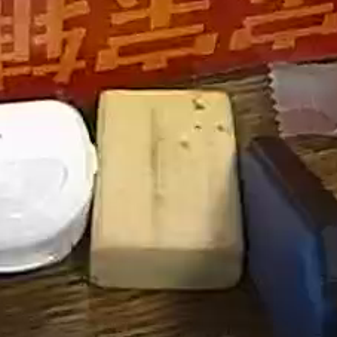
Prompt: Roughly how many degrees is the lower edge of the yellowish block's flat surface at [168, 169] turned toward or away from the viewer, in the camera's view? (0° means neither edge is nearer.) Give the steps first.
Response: Normal (right, down, forward): [0.03, -0.60, -0.80]
Result: 37° toward

